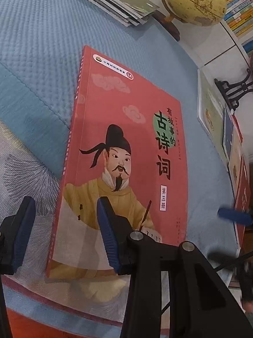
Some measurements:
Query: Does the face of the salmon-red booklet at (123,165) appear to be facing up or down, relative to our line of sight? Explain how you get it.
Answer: Normal (right, down, forward): x=0.64, y=-0.17, z=-0.75
Result: up
